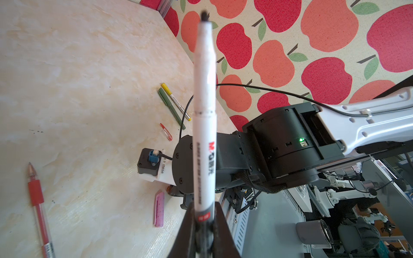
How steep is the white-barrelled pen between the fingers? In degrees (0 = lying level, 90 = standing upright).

37°

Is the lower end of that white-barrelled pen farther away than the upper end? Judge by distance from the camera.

yep

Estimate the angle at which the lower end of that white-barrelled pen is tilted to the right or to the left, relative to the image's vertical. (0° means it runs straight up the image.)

0°

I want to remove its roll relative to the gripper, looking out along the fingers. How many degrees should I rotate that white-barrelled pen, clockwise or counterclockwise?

0°

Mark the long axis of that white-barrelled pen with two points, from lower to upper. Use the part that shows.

(204, 256) and (204, 11)

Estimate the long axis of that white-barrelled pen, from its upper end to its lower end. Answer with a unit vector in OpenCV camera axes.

x=-0.01, y=0.95, z=0.31

